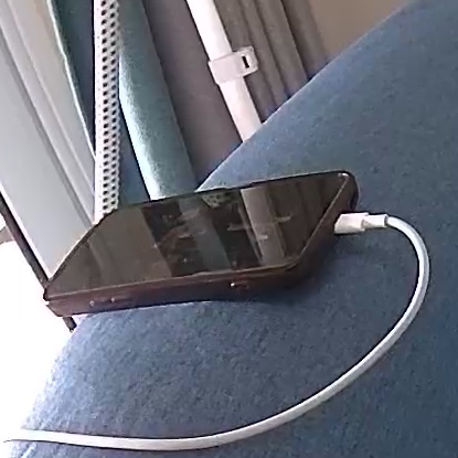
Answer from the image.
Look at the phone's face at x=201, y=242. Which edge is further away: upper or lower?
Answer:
The upper edge
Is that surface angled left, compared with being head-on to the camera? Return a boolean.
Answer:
True
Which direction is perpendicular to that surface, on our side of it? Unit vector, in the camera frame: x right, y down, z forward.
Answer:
x=-0.38, y=-0.81, z=-0.45
